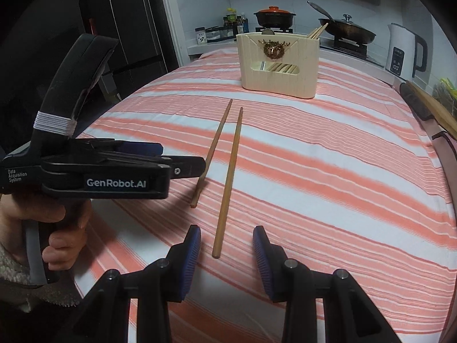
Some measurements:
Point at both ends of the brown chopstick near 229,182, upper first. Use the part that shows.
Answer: 242,107 and 215,258
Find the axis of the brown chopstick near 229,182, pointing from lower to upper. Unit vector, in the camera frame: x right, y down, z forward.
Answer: [0.14, -0.74, 0.65]
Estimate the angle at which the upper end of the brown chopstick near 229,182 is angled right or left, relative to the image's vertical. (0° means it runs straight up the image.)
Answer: right by 10 degrees
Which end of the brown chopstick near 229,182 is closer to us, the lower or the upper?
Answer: lower
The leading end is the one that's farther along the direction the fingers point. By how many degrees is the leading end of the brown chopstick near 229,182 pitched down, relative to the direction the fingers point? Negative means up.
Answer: -38
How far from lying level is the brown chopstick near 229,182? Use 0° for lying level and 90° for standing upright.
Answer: 1 degree
